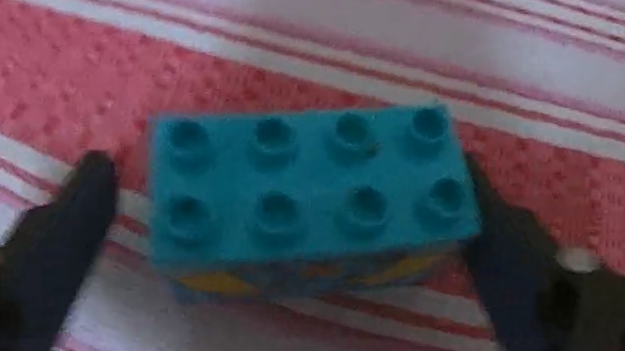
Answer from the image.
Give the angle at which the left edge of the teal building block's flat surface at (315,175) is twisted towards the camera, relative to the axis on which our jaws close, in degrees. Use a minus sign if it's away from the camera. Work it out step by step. Normal (right, down, forward): x=0.09, y=-0.34, z=-0.94
Line between the fingertips: x=1.00, y=-0.01, z=0.08
Result: 1
